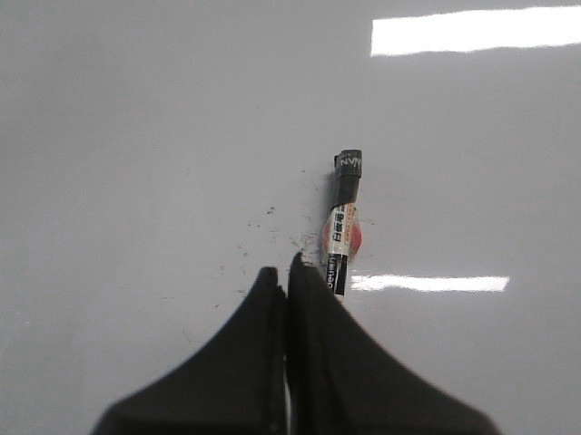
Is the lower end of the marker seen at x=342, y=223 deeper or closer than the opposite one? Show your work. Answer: Ends: lower x=333, y=298; upper x=350, y=149
Axis, upper to lower (right, down, forward): [-0.14, 0.97, -0.18]
Result: closer
